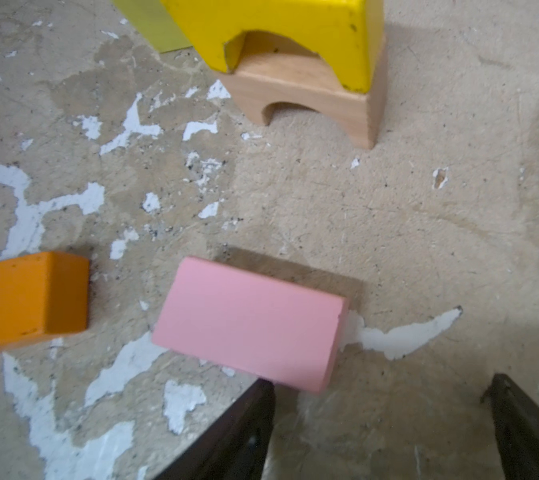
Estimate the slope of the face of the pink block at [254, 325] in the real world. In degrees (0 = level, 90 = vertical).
4 deg.

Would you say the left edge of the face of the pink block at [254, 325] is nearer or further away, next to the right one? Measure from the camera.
Further away.

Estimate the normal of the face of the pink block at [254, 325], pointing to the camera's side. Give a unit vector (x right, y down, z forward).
[-0.42, -0.19, -0.89]

